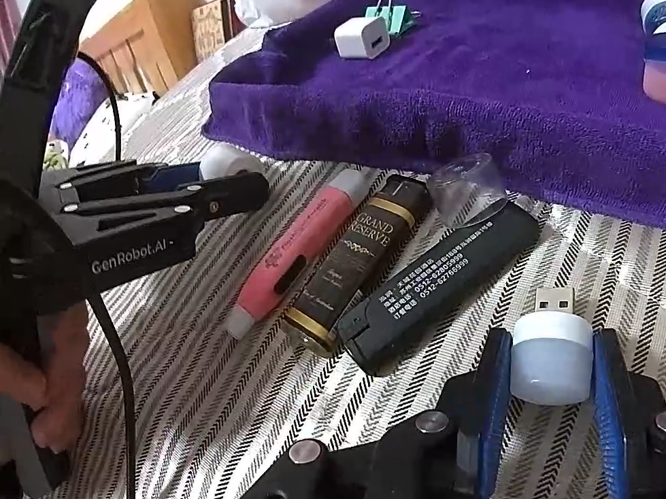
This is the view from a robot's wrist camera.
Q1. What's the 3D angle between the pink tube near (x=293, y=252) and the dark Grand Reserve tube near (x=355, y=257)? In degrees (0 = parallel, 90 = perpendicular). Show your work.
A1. Ends: upper (x=363, y=174); lower (x=230, y=334)
Axis, lower to upper (right, down, forward): x=0.64, y=-0.73, z=0.24
Other ends: upper (x=420, y=180); lower (x=295, y=338)
Other axis, lower to upper: x=0.63, y=-0.73, z=0.28
Result: 3°.

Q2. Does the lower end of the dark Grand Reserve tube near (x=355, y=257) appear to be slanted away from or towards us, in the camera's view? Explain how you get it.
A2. Ends: lower (x=295, y=338); upper (x=420, y=180)
Axis, upper to lower (right, down, forward): x=-0.63, y=0.73, z=-0.28
Result: Towards us.

